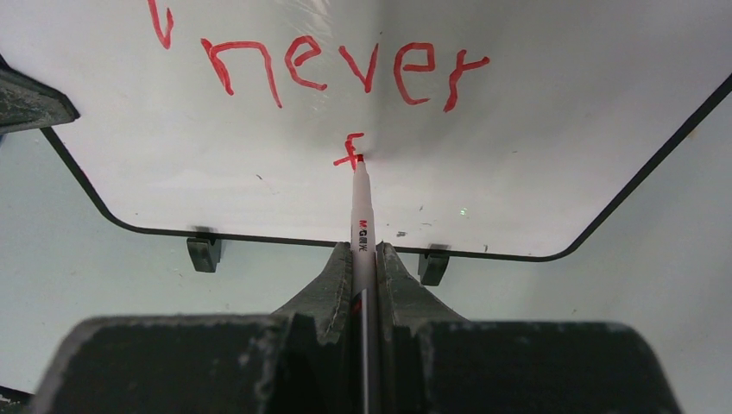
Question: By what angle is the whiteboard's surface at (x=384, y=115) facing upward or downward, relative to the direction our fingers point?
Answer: 0°

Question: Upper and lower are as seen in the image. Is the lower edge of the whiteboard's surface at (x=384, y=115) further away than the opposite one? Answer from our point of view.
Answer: yes

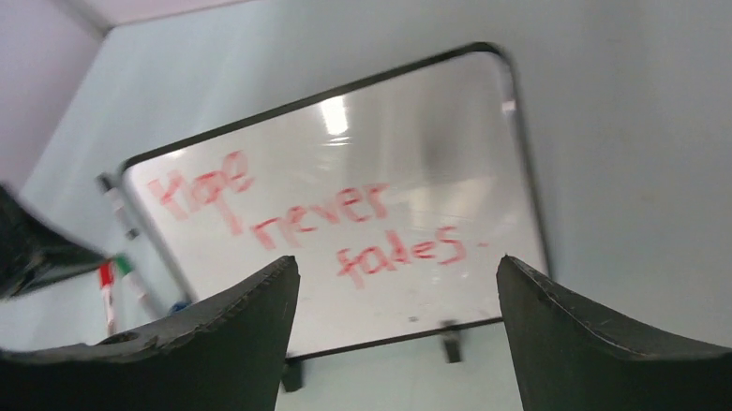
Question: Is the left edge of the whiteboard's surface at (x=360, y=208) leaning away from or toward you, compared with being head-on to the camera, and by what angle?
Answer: 12° away from me

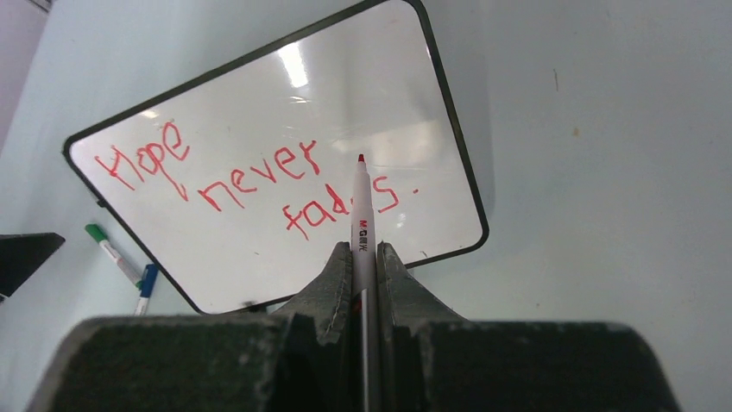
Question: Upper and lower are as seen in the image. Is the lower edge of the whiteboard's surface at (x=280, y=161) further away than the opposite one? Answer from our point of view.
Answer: yes

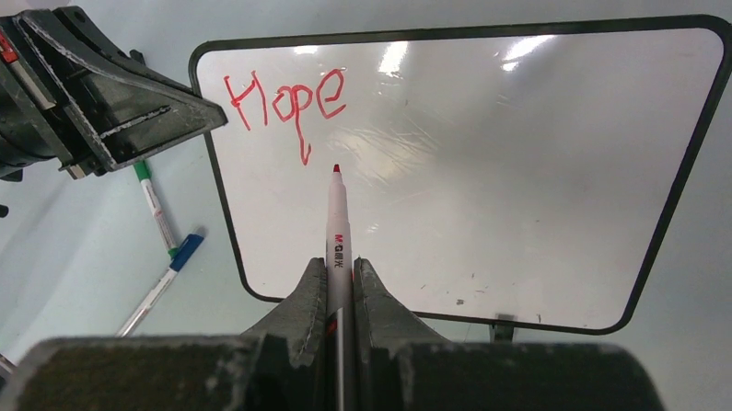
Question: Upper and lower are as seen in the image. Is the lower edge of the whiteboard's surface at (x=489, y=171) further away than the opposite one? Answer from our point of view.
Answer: yes

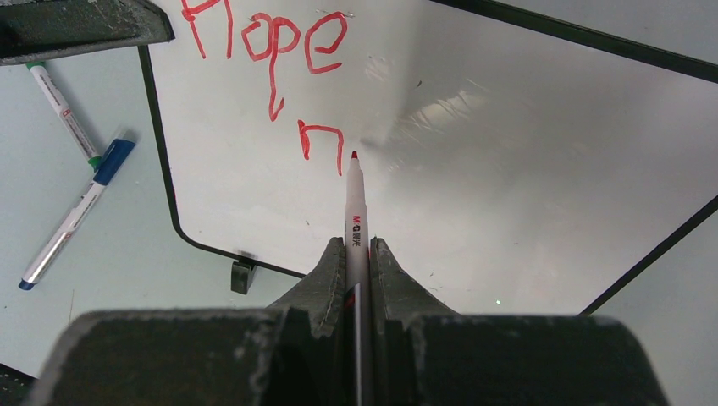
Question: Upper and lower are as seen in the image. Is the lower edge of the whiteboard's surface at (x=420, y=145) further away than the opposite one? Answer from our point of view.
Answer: yes

